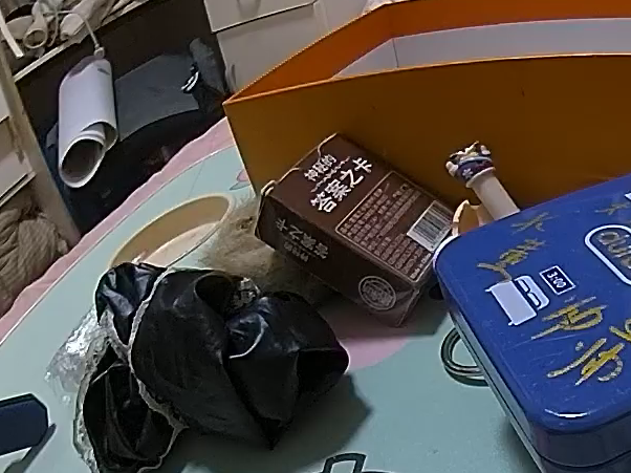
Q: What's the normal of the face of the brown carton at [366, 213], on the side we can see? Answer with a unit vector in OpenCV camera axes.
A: x=0.15, y=-0.60, z=-0.78
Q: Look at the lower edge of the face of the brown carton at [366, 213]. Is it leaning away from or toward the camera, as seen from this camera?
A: toward
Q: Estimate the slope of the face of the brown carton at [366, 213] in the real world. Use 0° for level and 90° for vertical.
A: 38°
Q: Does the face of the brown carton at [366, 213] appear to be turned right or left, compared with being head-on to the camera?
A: right
